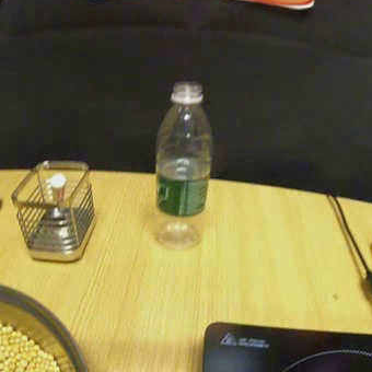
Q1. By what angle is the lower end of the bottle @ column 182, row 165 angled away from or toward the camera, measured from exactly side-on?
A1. 17 deg away.

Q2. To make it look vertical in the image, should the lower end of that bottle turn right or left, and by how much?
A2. Turn it 5 deg right.

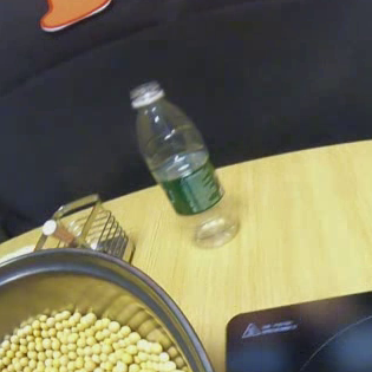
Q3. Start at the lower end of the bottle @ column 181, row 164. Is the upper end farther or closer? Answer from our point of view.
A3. Closer.

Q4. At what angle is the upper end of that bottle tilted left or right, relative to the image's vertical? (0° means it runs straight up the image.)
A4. 27 deg left.

